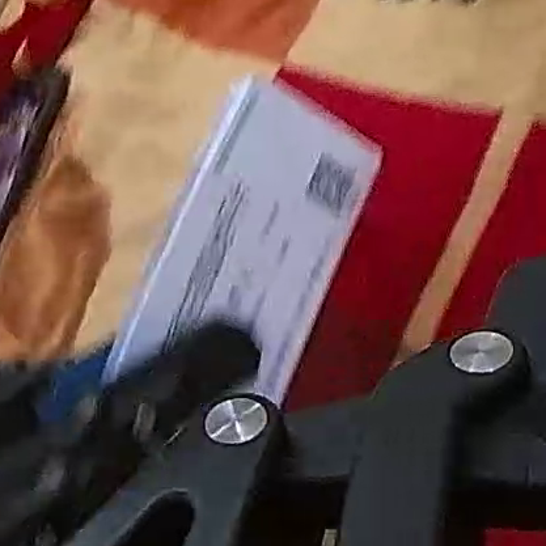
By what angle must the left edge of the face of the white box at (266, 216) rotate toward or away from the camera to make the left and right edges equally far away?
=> turn it 18° away from the camera
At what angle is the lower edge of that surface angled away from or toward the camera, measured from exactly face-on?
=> 1° away from the camera
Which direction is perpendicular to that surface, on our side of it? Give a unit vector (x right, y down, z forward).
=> [0.31, 0.07, -0.95]
